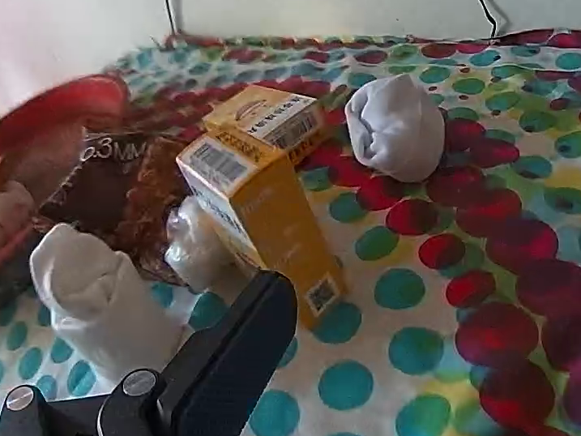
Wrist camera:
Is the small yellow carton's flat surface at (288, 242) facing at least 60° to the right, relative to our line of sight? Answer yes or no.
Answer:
No
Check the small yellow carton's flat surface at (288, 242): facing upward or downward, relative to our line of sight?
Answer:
Down
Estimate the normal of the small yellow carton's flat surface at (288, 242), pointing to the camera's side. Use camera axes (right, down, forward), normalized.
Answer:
x=0.56, y=0.38, z=-0.74
